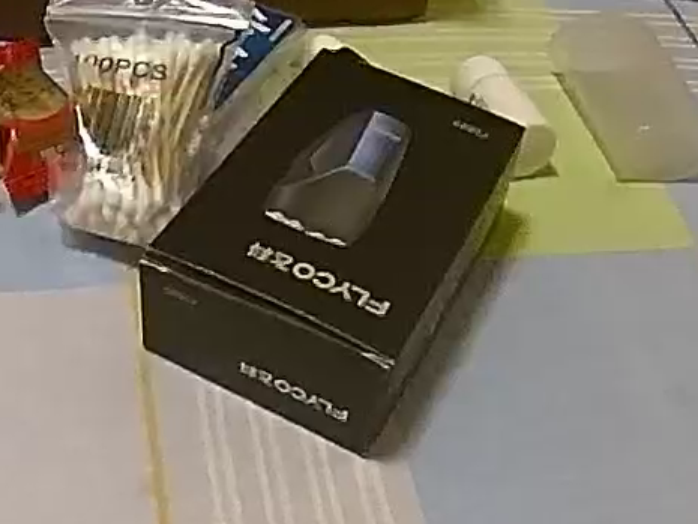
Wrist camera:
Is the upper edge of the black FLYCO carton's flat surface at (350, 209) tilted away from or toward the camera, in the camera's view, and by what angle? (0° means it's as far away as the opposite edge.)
away by 49 degrees
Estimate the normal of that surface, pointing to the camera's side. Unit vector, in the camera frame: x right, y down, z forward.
x=0.16, y=-0.71, z=-0.68
